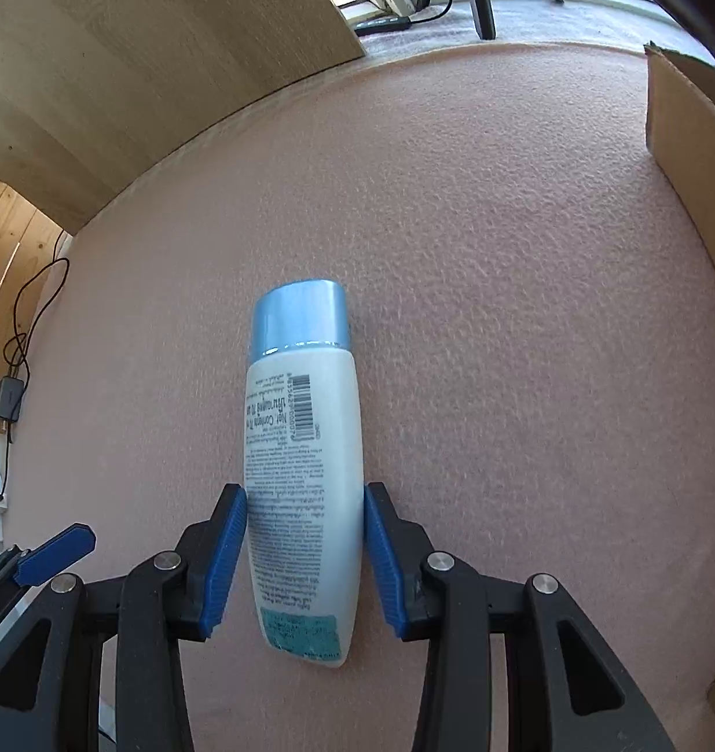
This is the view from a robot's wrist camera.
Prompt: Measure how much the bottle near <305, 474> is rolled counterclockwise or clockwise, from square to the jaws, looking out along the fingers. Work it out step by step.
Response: Ends: upper <303, 279>; lower <307, 667>
Axis, lower to upper (right, down, forward): x=-0.05, y=-0.96, z=0.26
Fingers: x=-0.15, y=-0.19, z=0.97
Result: 1 deg counterclockwise

